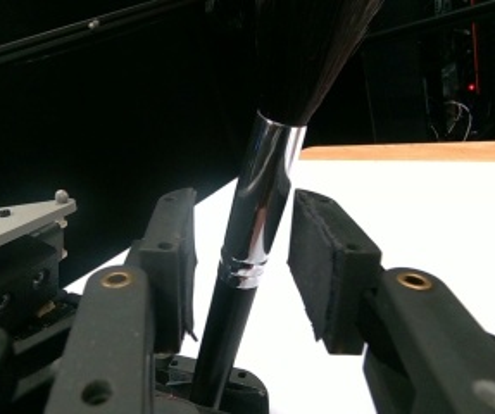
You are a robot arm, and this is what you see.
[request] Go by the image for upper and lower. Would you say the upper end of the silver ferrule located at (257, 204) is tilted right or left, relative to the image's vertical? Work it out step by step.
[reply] Ends: upper (280, 119); lower (235, 287)
Result: Right.
